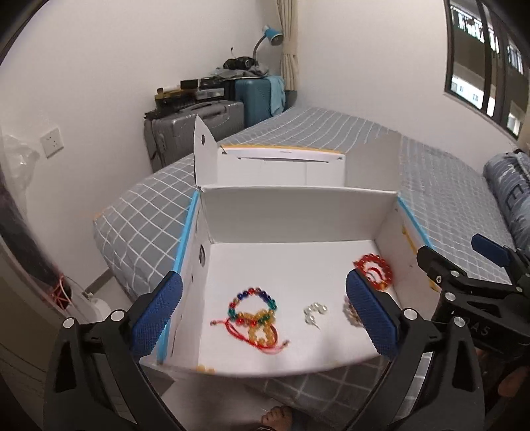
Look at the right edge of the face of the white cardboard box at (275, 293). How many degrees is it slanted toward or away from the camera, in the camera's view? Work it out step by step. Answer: Normal (right, down, forward): (0.05, -0.72, -0.69)
Result: Away from the camera by 6°.
